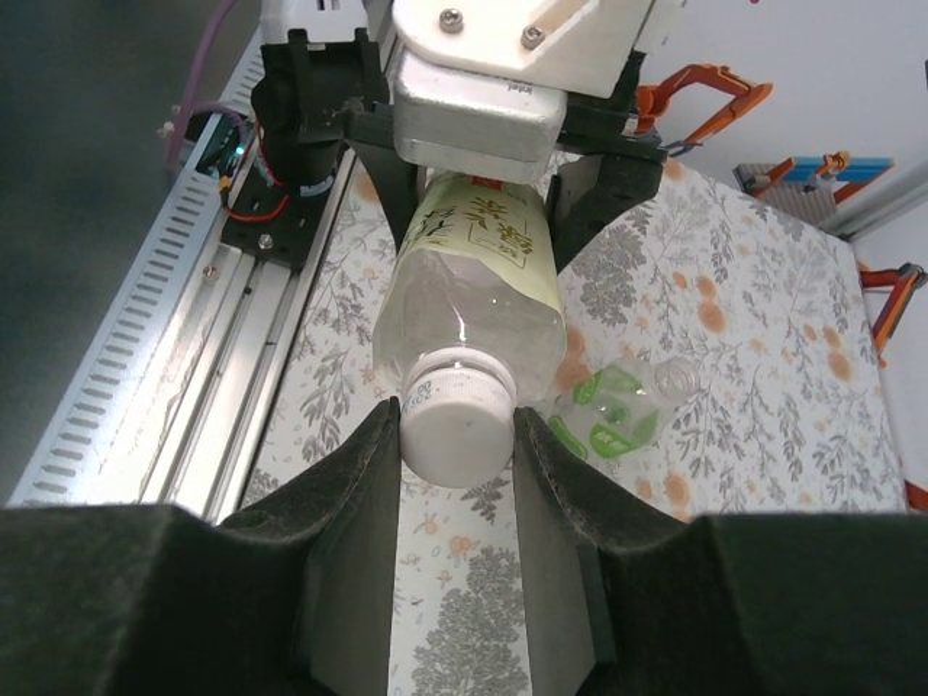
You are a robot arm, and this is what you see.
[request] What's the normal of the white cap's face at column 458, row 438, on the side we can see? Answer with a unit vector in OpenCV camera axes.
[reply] [0.01, 0.44, -0.90]
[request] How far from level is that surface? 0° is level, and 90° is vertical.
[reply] 54°.
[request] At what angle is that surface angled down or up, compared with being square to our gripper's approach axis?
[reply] 24° up.
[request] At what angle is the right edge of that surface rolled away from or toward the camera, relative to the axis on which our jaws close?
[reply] 1° away.
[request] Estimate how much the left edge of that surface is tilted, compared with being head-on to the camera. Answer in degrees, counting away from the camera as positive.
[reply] 0
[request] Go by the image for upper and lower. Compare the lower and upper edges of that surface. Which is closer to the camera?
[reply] Upper.
